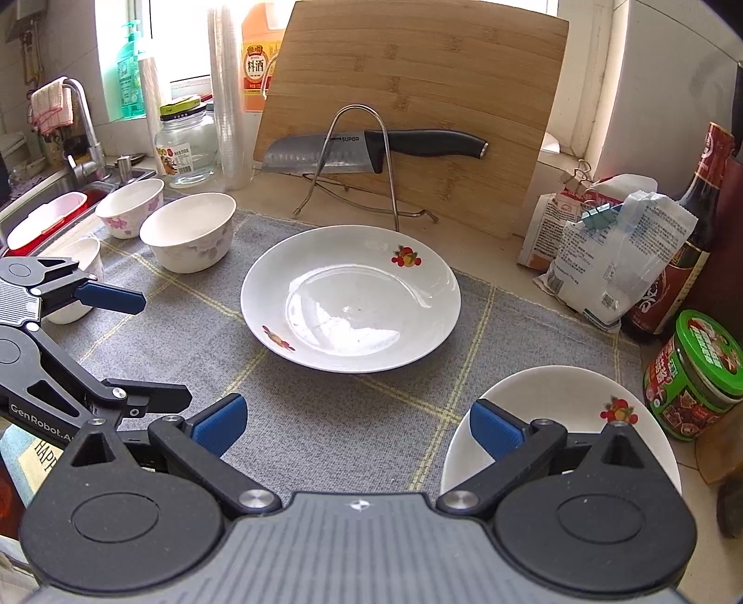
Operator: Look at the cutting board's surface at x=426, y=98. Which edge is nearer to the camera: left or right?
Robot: the right edge
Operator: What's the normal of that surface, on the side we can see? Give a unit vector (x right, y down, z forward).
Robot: x=-0.48, y=0.24, z=-0.85
